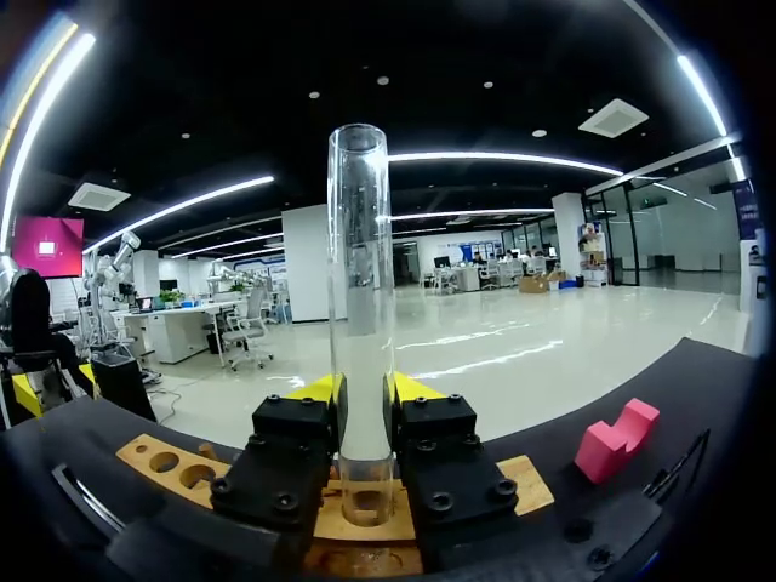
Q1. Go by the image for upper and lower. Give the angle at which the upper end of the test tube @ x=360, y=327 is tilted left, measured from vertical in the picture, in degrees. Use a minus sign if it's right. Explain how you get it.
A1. Ends: upper x=358, y=124; lower x=368, y=525
Result: 1

